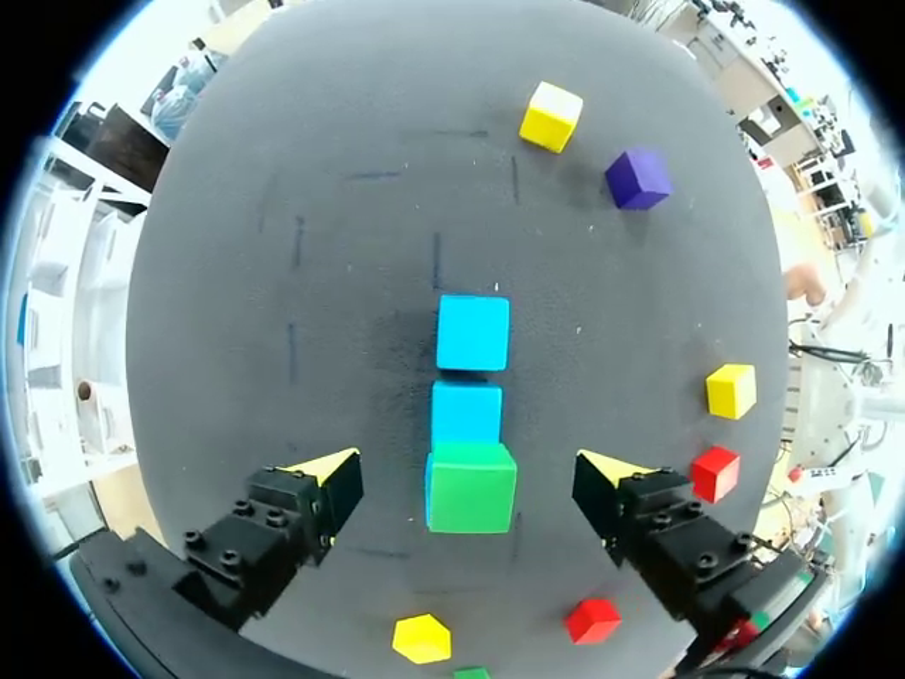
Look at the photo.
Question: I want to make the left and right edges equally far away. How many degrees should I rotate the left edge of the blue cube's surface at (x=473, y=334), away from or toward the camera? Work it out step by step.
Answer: Normal (right, down, forward): [0.03, -0.06, -1.00]
Result: turn it away from the camera by 6 deg

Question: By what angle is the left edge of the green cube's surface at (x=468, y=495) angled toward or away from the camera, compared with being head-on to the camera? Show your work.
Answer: Normal (right, down, forward): [0.02, -0.06, -1.00]
Result: toward the camera by 4 deg

